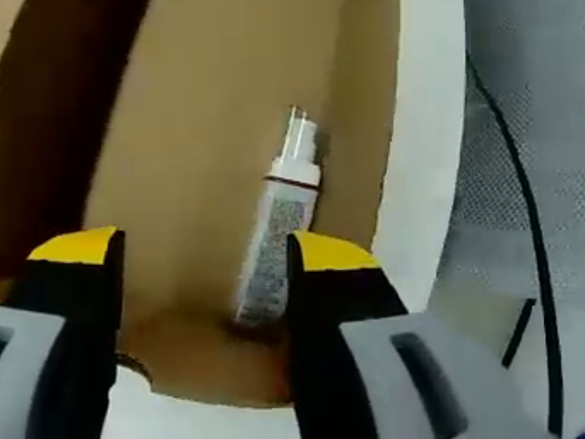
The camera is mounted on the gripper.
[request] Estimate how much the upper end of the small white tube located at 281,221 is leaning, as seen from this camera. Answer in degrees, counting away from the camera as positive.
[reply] -1
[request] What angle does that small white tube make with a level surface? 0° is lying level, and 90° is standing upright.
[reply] 2°.
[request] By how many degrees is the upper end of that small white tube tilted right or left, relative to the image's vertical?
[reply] Right by 16°.
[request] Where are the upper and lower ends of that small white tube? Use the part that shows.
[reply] 309,111 and 246,327
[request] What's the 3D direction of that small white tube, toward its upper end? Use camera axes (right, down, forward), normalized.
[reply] (0.25, -0.97, 0.00)
